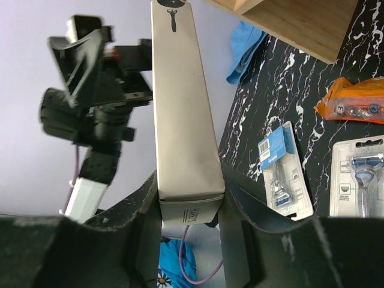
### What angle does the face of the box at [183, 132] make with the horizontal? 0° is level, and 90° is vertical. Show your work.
Normal (right, down, forward): (0.09, -0.49, -0.87)
Up: (-0.91, -0.26, -0.31)
Result: 72°.

